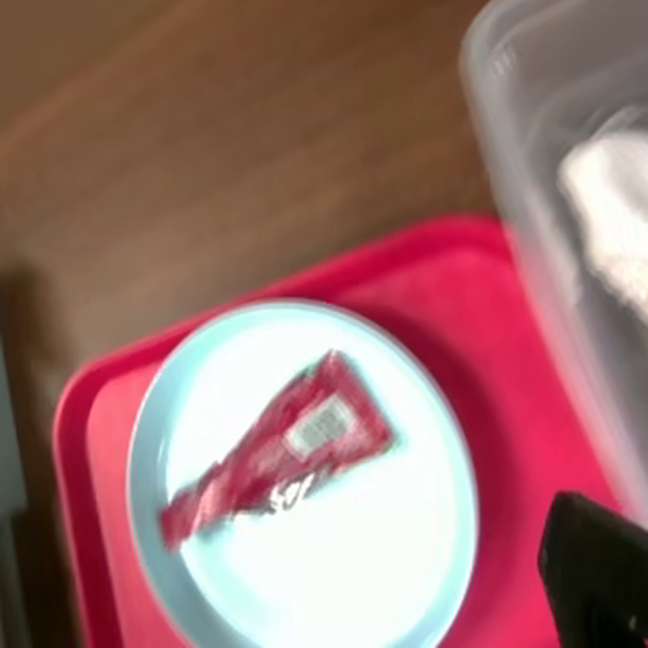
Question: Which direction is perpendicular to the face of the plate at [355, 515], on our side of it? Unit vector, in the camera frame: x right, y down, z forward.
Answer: [-0.39, -0.03, -0.92]

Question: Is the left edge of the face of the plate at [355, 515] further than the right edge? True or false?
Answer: True.

